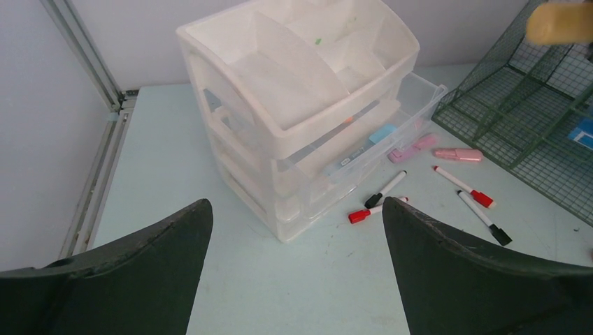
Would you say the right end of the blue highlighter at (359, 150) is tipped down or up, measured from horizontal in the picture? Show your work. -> Ends: right (394, 125); left (325, 175)
Result: up
